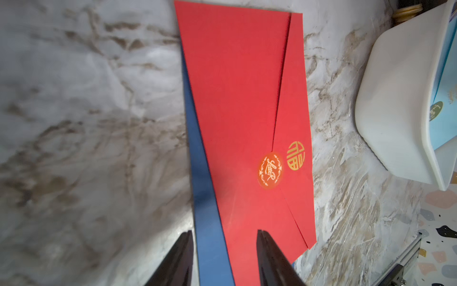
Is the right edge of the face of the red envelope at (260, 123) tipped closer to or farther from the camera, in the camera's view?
Farther from the camera

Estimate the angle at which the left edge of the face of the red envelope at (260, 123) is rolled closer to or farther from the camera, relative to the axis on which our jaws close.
29 degrees closer to the camera

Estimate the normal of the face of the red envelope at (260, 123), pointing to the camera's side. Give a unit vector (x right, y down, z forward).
x=0.49, y=0.08, z=-0.87

